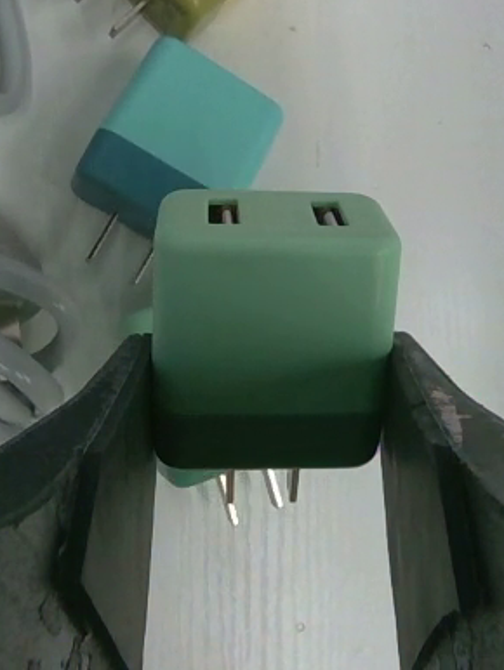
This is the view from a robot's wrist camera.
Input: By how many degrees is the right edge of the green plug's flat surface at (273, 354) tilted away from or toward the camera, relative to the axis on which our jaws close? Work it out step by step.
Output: Normal (right, down, forward): x=0.04, y=0.46, z=-0.89
Line between the fingertips: x=1.00, y=0.00, z=-0.04
Result: away by 4 deg
